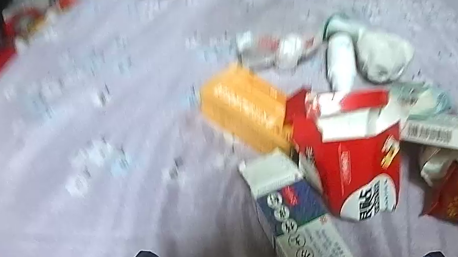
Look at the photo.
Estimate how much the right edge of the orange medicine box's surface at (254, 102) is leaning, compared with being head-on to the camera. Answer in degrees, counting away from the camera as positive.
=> -2
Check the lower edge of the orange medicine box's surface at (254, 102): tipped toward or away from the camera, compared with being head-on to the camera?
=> toward
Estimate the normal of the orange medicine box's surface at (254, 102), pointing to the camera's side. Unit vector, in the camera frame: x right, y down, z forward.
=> [-0.09, -0.65, -0.75]
